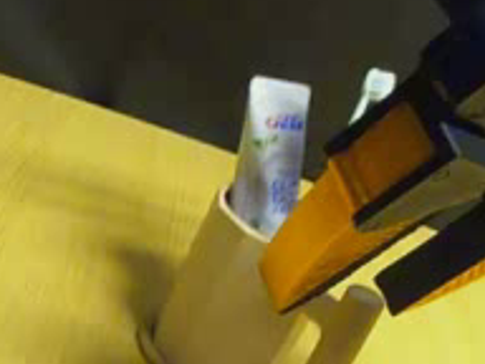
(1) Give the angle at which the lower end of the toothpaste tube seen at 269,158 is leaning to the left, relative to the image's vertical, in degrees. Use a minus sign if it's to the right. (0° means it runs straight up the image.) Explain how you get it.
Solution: Ends: lower 256,237; upper 281,80
Result: 9
